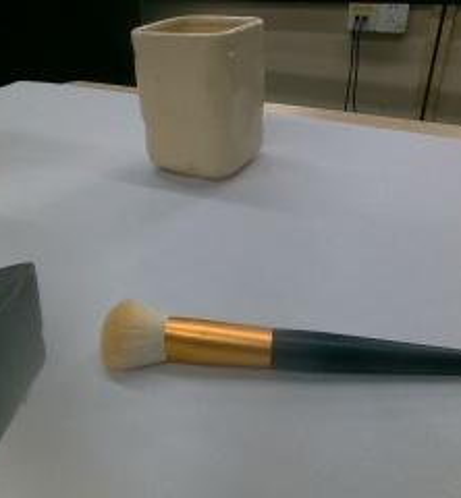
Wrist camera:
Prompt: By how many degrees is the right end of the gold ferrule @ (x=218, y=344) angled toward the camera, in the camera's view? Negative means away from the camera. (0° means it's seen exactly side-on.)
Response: 4

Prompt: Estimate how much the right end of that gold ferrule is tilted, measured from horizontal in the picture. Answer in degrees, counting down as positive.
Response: 5

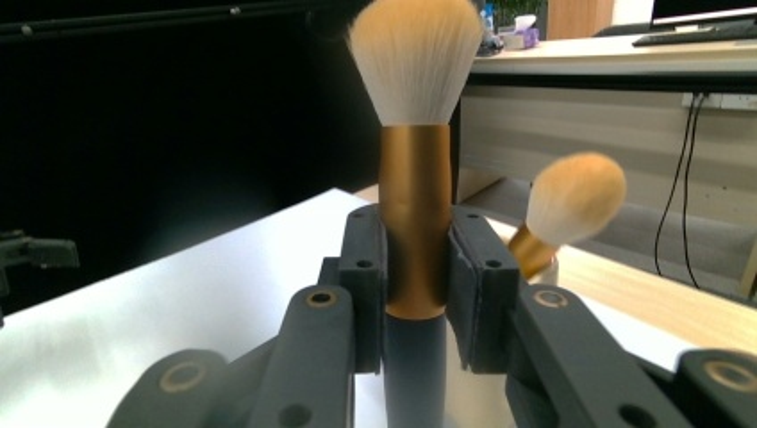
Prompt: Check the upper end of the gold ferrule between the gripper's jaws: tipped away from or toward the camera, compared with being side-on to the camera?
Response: toward

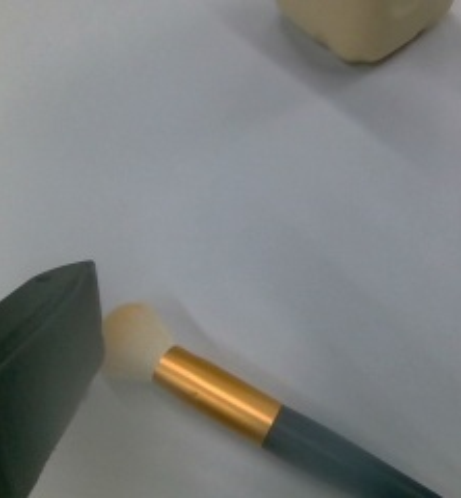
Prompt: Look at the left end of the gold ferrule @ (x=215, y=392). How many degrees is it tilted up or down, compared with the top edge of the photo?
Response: 31 degrees up

